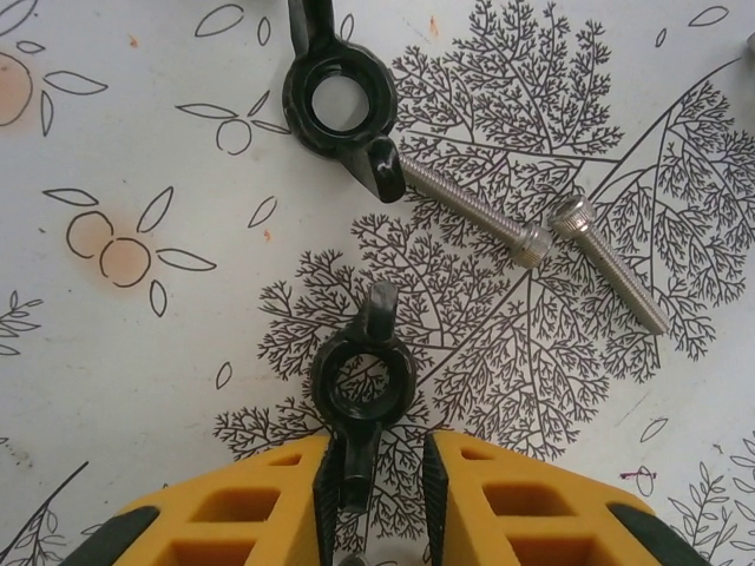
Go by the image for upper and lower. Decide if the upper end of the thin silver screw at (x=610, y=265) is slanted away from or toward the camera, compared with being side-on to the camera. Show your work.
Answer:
Ends: upper (x=560, y=203); lower (x=664, y=333)
Axis, lower to upper (right, down, forward): x=-0.69, y=-0.68, z=-0.25
Result: Toward the camera.
